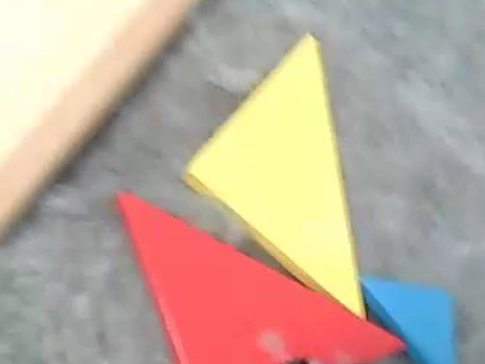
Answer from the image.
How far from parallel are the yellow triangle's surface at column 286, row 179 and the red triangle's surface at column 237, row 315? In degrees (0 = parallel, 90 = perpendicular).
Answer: 1°
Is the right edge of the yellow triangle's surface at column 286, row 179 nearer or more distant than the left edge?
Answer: more distant
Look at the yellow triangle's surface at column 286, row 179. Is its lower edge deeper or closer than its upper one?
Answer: closer
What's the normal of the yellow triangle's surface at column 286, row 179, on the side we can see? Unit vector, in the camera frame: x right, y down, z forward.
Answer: (0.25, -0.38, -0.89)
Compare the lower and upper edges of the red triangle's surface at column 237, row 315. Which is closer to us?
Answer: the lower edge
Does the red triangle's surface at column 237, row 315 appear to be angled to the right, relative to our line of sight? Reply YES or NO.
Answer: YES
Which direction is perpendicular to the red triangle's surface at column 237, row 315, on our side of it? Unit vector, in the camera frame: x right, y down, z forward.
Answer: (0.26, -0.37, -0.89)
